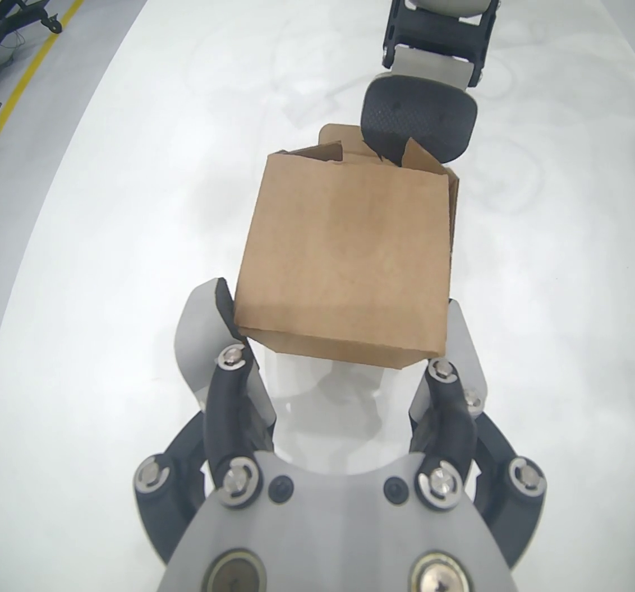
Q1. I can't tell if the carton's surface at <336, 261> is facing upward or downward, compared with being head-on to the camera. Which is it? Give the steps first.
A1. Normal (right, down, forward): x=-0.11, y=-0.34, z=-0.93
Result: Upward.

